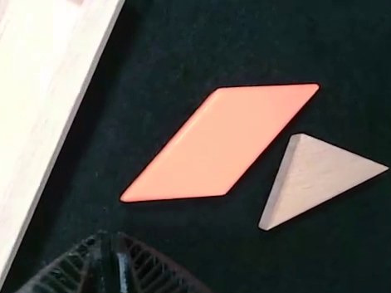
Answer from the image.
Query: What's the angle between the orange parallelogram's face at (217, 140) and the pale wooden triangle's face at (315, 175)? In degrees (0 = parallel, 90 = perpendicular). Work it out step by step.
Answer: Normal (right, down, forward): (0.22, -0.02, -0.98)
Other normal: (0.18, -0.03, -0.98)
Result: 2 deg.
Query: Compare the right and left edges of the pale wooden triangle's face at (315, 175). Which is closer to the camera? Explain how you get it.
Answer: Normal (right, down, forward): (0.18, -0.03, -0.98)
Result: The left edge.
